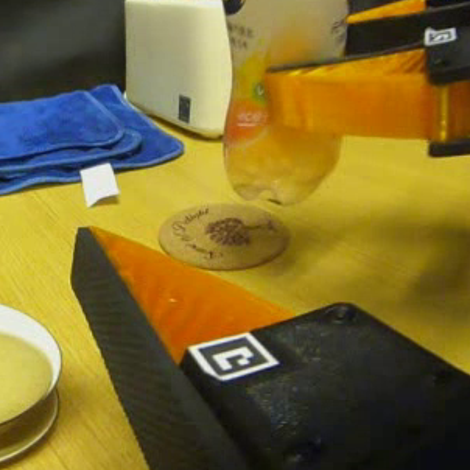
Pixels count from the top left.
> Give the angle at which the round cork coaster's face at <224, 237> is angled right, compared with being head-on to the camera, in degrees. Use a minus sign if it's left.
6
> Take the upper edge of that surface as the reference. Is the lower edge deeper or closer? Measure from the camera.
closer
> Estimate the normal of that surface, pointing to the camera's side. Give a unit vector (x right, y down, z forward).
[0.07, -0.84, -0.53]
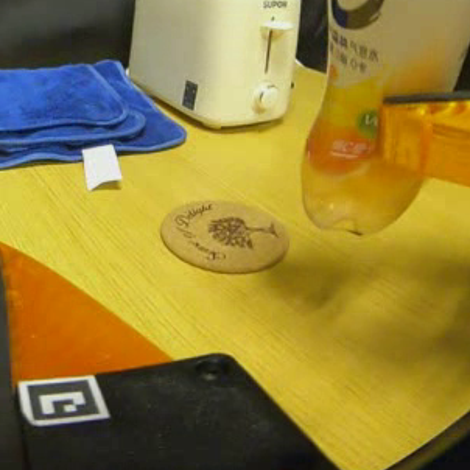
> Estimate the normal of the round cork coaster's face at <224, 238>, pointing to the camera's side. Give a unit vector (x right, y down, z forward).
[0.20, -0.81, -0.56]
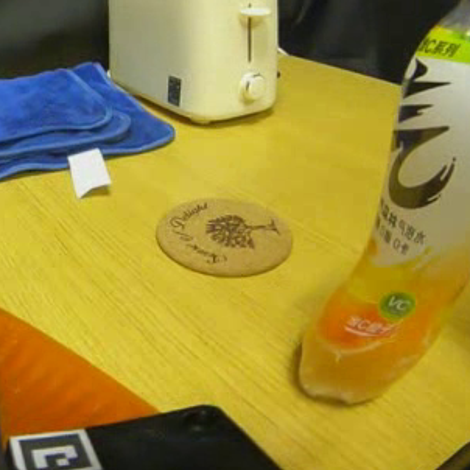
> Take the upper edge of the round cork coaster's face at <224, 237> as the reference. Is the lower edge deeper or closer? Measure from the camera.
closer
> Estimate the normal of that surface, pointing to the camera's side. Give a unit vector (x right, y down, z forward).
[0.13, -0.83, -0.54]
